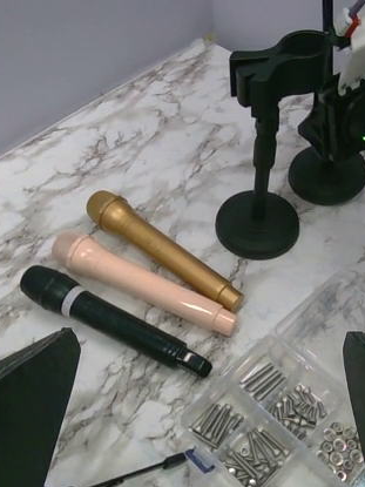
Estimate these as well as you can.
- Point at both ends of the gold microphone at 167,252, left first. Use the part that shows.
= 90,197 and 240,305
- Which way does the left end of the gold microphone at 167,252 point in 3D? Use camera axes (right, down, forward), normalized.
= x=-0.75, y=-0.53, z=0.39
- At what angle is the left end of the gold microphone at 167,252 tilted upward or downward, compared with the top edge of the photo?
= 36 degrees up
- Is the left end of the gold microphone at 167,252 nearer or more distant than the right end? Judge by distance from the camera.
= more distant
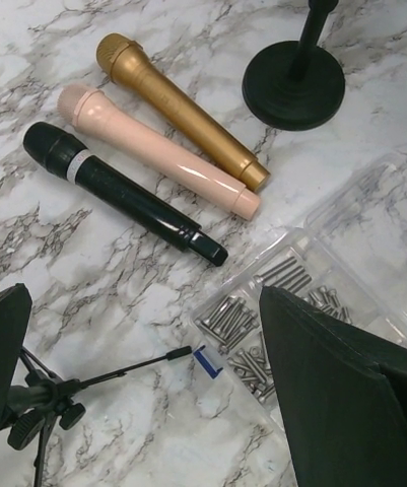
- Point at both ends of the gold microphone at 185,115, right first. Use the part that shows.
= 262,184 and 101,41
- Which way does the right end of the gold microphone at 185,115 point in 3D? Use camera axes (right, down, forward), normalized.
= x=0.71, y=0.69, z=-0.12
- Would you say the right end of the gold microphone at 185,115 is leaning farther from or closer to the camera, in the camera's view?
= closer
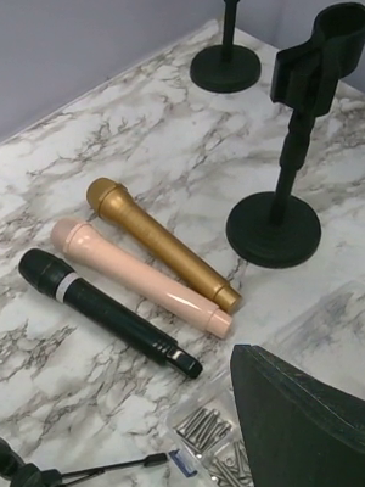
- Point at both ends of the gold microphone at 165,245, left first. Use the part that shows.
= 90,184 and 239,307
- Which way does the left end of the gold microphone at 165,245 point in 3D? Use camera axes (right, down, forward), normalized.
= x=-0.72, y=-0.59, z=0.36
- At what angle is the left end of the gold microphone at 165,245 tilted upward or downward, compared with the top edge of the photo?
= 40 degrees up
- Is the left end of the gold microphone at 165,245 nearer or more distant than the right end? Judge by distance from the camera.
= more distant
